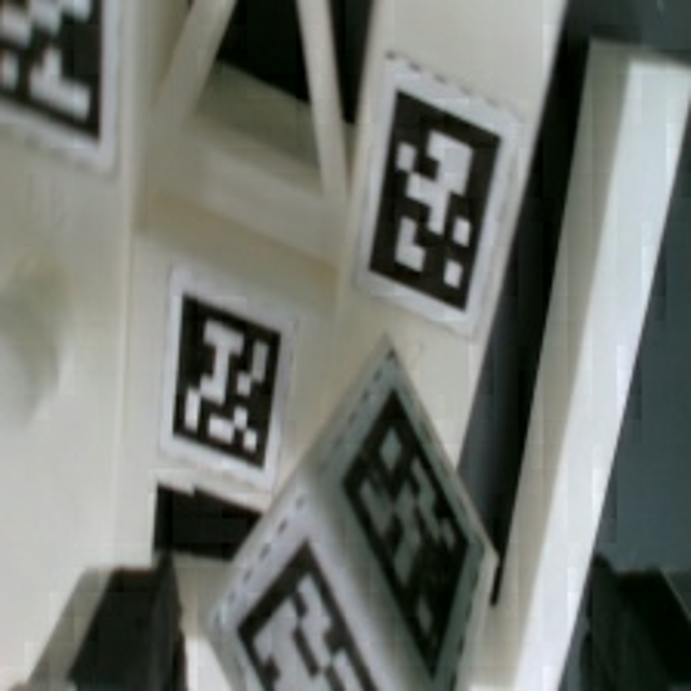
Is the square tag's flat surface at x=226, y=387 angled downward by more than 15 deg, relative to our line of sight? Yes.
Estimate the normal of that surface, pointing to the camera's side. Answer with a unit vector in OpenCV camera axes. [-0.03, 0.39, -0.92]
